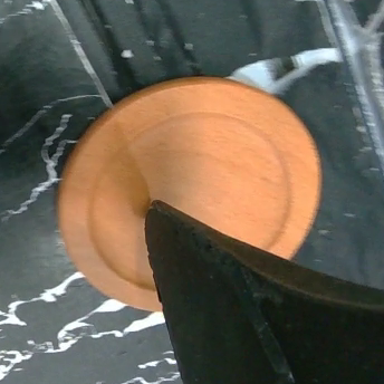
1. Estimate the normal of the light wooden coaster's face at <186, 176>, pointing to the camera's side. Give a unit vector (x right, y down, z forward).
x=0.33, y=0.43, z=-0.84
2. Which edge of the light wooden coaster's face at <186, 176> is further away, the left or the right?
Right
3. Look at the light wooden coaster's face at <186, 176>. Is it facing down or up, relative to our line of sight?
Down
